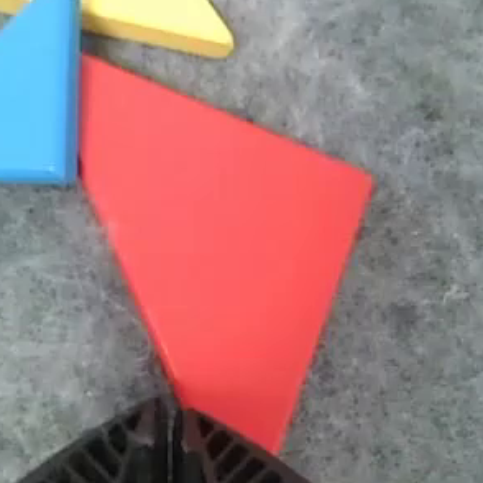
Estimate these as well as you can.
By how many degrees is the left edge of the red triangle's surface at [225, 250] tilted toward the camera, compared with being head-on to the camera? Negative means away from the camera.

11

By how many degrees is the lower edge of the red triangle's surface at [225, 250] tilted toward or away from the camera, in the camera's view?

Toward the camera by 5 deg.

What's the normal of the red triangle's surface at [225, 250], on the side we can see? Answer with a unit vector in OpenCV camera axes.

(0.21, -0.10, -0.97)

